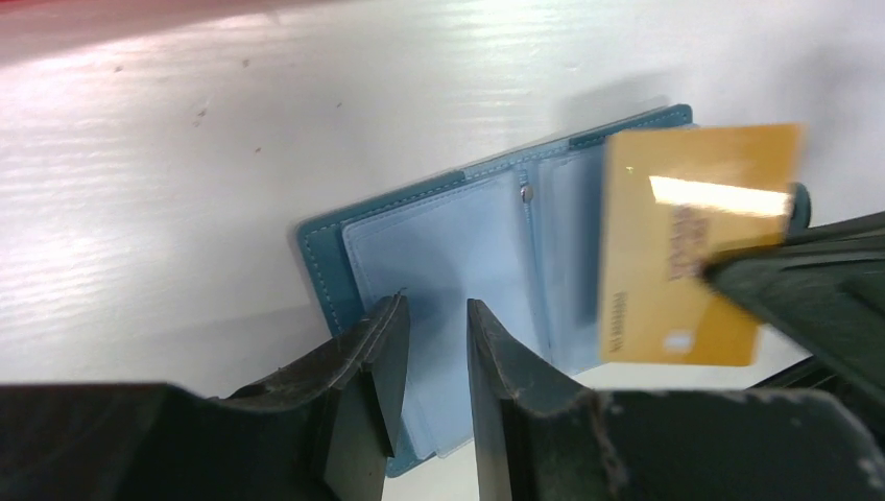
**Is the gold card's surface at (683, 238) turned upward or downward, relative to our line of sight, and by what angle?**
19 degrees downward

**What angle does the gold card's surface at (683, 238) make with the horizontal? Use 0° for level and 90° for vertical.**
32 degrees

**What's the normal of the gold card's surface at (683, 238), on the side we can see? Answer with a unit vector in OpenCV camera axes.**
[-0.12, 0.34, -0.93]

